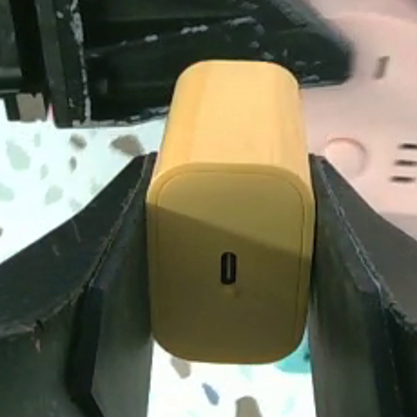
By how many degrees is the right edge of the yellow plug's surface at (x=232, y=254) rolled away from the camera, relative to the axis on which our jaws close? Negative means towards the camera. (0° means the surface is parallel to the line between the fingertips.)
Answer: -1
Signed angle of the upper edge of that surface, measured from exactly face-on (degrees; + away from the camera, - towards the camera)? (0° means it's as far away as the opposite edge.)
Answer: -29
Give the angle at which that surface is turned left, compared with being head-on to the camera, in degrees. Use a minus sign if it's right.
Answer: 1
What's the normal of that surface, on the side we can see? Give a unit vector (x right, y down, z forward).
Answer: (-0.05, 0.43, -0.90)
